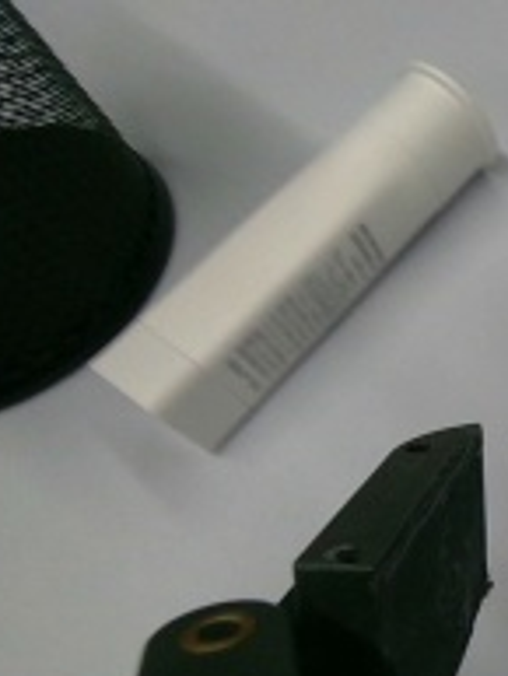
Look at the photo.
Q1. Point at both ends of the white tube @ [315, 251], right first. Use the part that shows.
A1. [471, 101] and [150, 412]

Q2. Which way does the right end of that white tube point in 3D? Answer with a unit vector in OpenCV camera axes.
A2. (0.68, -0.73, 0.07)

